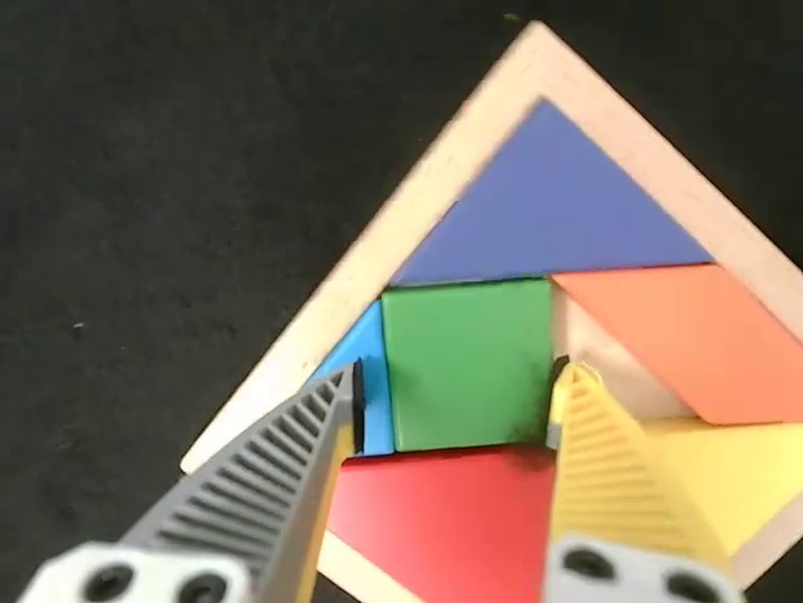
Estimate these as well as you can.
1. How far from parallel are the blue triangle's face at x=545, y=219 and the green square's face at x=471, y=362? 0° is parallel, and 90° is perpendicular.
3 degrees
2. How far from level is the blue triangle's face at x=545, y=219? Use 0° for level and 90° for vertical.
4 degrees
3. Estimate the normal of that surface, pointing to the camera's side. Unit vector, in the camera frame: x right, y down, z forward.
(-0.01, 0.25, -0.97)
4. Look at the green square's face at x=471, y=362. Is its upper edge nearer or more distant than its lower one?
nearer
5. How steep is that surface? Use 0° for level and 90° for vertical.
2 degrees
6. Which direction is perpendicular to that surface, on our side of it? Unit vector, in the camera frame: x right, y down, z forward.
(0.02, 0.21, -0.98)
